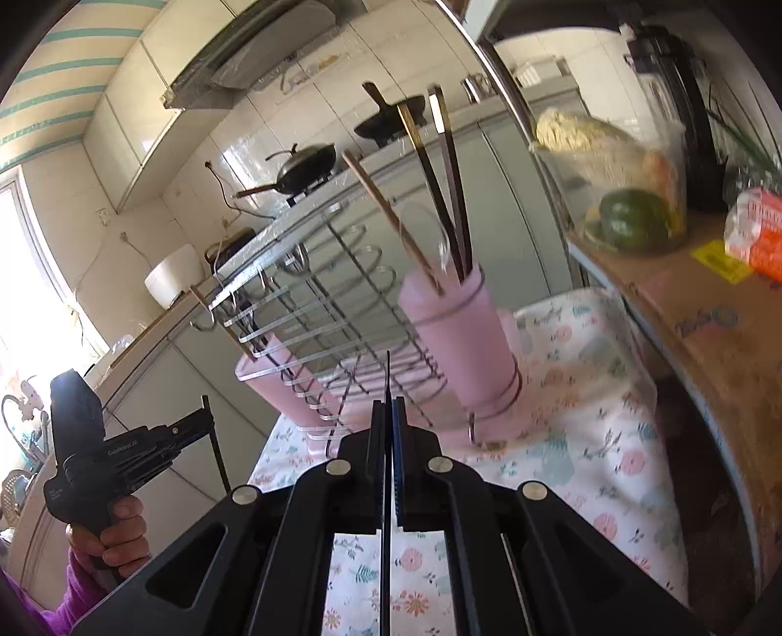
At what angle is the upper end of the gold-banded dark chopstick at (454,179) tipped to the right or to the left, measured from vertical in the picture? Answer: left by 10°
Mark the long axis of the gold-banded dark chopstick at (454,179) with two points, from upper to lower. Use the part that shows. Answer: (433,84) and (468,276)
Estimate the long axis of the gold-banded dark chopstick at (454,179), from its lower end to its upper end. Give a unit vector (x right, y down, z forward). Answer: [-0.21, -0.85, -0.48]
